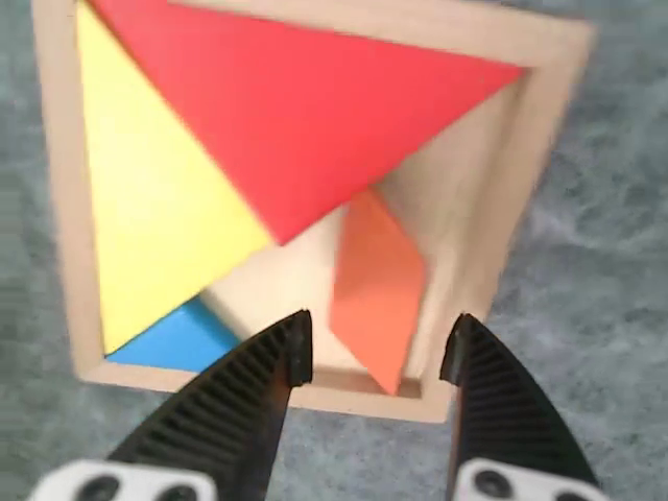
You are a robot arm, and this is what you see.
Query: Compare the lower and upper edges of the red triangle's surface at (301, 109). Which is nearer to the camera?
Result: upper
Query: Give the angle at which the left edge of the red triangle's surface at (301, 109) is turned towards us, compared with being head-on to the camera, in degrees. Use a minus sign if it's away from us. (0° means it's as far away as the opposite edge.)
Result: -6
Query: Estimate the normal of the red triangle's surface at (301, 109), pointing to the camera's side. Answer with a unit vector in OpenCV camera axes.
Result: x=-0.04, y=0.45, z=-0.89
